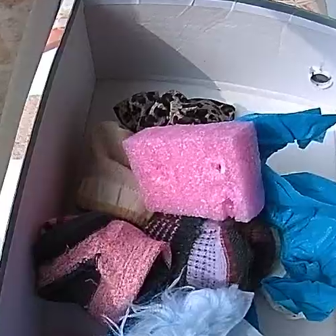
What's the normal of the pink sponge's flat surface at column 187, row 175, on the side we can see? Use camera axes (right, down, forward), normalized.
[-0.57, 0.44, -0.70]

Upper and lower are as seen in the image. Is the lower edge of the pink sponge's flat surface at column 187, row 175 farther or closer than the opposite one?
Farther.

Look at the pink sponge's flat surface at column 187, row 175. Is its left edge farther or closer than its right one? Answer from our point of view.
Farther.

